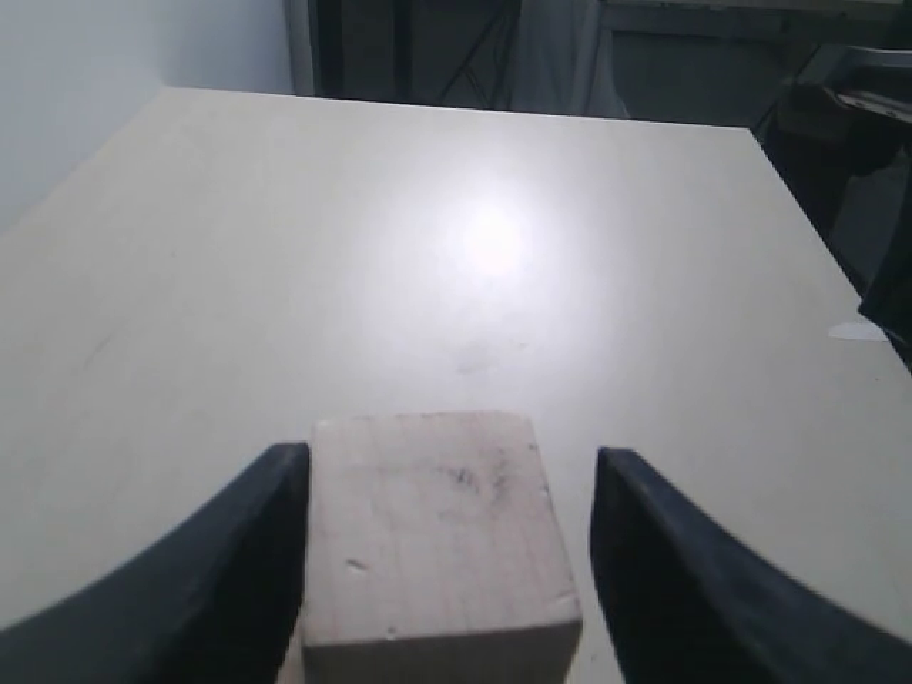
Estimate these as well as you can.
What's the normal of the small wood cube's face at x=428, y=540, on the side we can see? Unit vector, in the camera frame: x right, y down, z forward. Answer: (0.02, -0.76, -0.65)
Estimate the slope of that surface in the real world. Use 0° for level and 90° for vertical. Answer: 2 degrees
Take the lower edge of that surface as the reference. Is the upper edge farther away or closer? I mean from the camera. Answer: farther away
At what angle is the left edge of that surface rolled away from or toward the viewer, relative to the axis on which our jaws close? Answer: 1 degree toward
